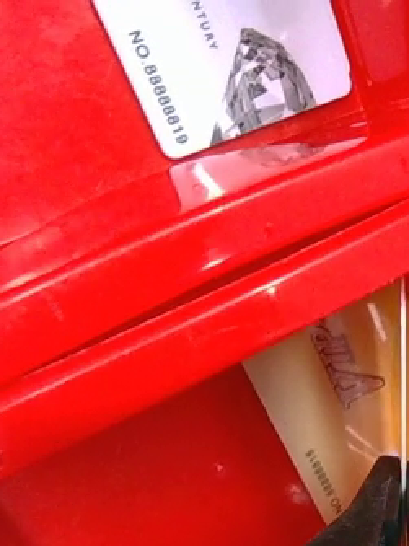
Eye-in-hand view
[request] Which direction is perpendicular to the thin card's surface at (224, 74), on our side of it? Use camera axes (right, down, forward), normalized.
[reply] x=0.26, y=0.07, z=-0.96
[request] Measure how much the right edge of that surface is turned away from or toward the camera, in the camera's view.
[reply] away by 18°
